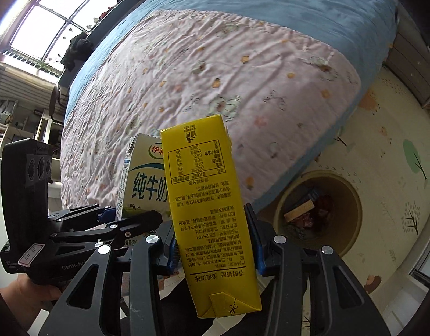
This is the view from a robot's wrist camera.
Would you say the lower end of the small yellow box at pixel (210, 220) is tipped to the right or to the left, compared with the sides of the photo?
to the right
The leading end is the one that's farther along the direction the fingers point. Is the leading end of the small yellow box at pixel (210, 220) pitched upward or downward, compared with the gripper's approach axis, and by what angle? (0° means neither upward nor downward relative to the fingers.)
61° upward
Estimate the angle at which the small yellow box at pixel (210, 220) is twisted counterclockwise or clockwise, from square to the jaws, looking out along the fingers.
14° counterclockwise
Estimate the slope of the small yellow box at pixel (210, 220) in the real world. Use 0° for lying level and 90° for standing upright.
2°
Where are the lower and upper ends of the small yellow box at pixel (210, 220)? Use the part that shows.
(233, 317) and (190, 120)
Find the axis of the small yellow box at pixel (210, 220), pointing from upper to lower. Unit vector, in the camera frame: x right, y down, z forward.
[0.21, 0.95, -0.23]
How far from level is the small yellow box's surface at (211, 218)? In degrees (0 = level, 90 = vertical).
20°
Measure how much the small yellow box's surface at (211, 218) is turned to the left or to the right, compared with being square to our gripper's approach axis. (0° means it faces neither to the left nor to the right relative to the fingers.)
6° to the left
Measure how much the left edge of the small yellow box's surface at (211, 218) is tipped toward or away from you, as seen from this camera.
6° away from me
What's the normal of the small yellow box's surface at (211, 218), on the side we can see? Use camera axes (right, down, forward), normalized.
[-0.08, -0.21, -0.97]
